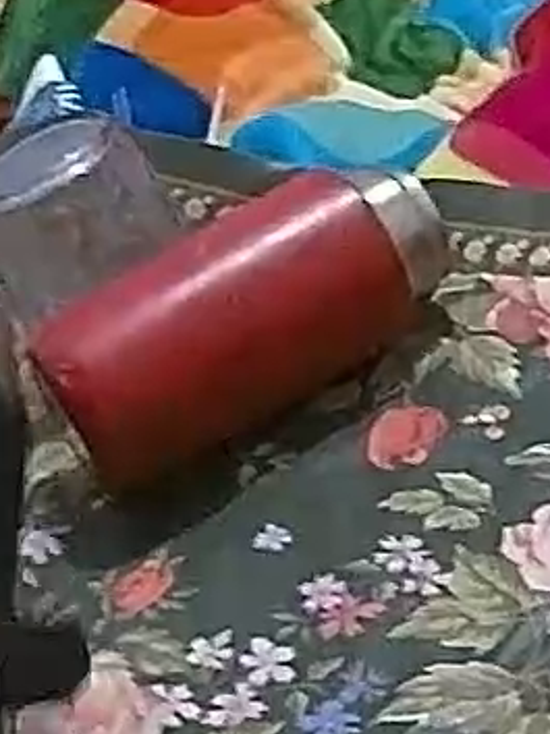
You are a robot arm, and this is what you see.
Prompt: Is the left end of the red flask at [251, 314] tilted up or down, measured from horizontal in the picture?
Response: down

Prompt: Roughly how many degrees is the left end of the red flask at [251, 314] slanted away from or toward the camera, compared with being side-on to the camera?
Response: toward the camera by 15 degrees

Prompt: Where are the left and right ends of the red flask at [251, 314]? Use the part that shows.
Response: [68, 428] and [437, 207]

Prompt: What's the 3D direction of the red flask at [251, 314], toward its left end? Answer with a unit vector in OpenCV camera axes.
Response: [-0.83, 0.50, -0.24]

